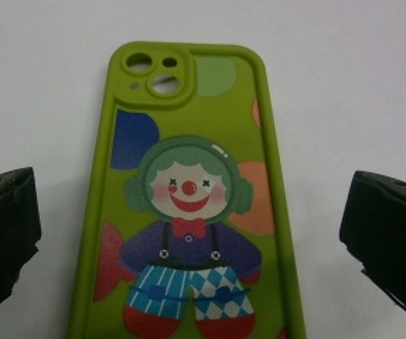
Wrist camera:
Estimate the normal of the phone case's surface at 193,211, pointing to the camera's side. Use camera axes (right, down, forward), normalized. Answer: x=0.12, y=-0.44, z=-0.89
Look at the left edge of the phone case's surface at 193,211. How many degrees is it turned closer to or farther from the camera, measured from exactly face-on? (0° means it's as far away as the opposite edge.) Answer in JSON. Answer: {"direction": "closer", "degrees": 6}
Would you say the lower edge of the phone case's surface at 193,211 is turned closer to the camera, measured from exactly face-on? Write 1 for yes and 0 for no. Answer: 1
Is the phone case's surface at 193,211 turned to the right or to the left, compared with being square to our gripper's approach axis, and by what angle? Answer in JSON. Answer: {"direction": "none", "degrees": 0}
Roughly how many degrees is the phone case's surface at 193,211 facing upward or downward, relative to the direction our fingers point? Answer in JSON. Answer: {"direction": "up", "degrees": 44}
